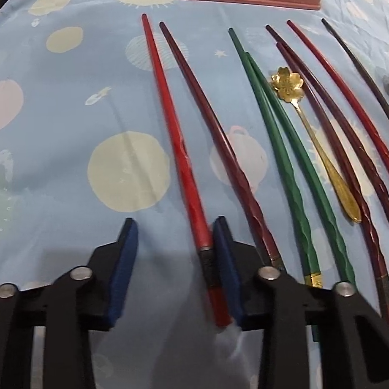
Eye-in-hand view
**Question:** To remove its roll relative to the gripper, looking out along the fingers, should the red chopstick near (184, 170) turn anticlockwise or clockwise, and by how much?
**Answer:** turn it clockwise by 17°

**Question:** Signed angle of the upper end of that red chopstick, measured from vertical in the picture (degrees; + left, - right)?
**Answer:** 15

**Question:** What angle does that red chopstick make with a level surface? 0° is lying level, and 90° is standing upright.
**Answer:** 0°

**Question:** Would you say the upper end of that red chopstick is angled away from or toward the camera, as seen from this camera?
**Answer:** away

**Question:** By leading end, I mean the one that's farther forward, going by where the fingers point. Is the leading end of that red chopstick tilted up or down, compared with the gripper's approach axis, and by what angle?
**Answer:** up by 47°

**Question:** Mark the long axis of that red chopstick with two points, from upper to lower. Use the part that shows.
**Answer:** (143, 14) and (224, 326)

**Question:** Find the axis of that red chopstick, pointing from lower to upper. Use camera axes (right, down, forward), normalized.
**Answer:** [-0.24, -0.92, 0.31]

